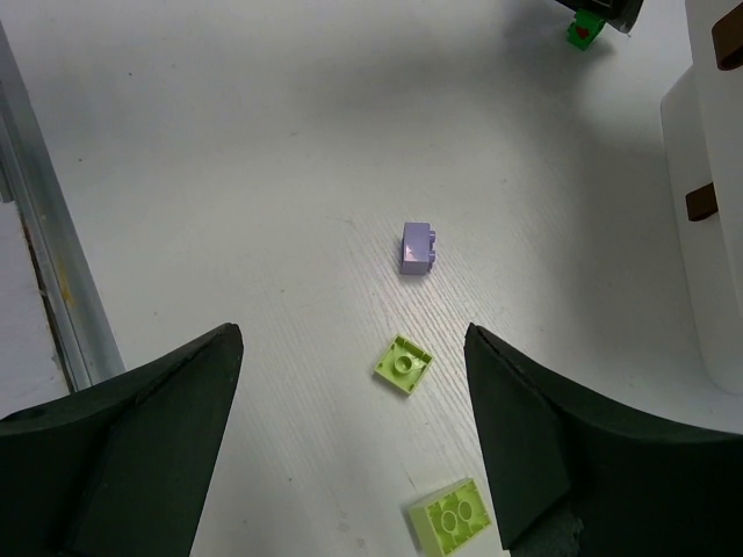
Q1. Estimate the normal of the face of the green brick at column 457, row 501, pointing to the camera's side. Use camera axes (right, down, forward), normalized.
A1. x=0.49, y=-0.49, z=-0.72

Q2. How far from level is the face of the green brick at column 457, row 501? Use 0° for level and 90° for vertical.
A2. 34 degrees

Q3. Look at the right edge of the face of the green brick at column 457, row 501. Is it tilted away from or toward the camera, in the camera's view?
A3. Away from the camera

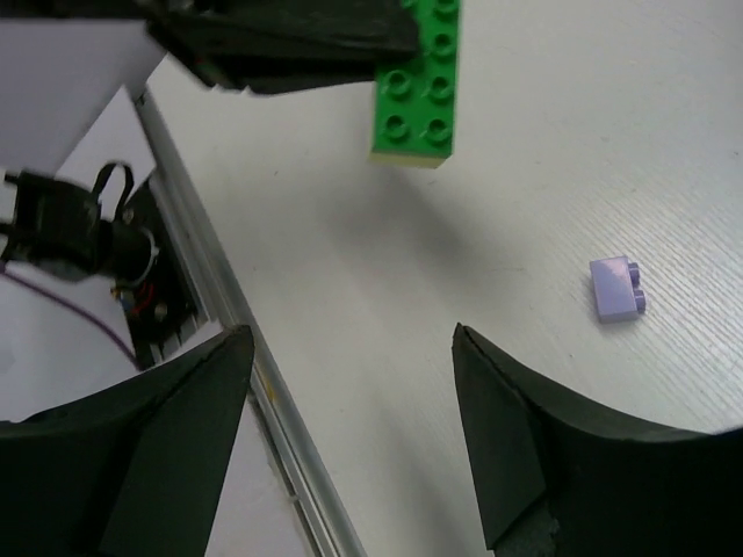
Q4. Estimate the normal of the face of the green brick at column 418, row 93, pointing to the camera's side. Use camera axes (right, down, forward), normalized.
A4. x=0.05, y=0.07, z=-1.00

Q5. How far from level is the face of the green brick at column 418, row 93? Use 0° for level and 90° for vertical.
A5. 37 degrees

